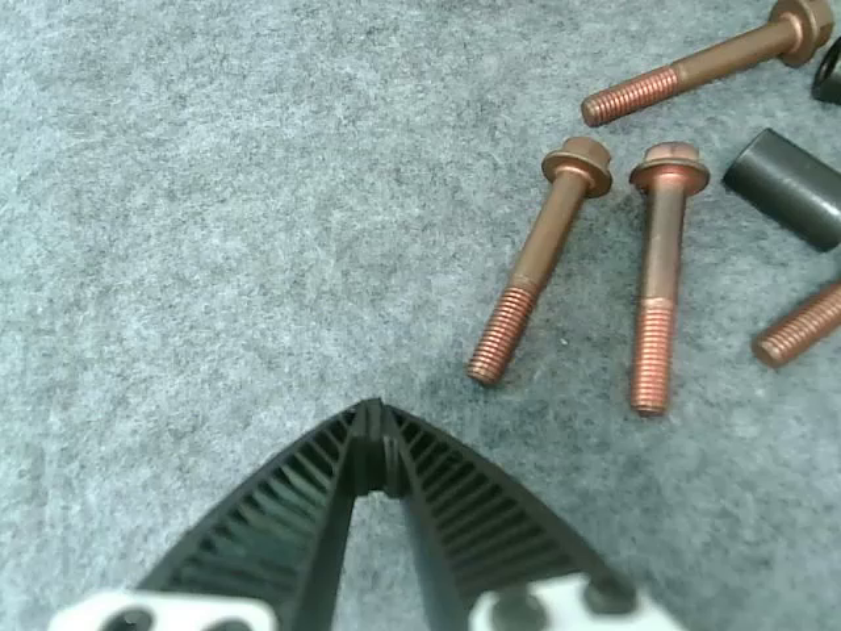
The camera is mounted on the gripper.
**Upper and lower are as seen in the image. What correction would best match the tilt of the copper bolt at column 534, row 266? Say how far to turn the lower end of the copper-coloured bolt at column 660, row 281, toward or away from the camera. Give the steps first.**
Ends: lower column 648, row 415; upper column 674, row 142
Axis, upper to lower (right, down, forward): x=-0.19, y=0.95, z=-0.25
Other ends: lower column 478, row 381; upper column 594, row 141
Other axis, upper to lower: x=-0.45, y=0.86, z=-0.23
Result: turn it 5 deg toward the camera

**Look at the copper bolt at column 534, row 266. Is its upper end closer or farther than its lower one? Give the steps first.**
Ends: upper column 594, row 141; lower column 478, row 381
Axis, lower to upper (right, down, forward): x=0.45, y=-0.86, z=0.23
Result: farther

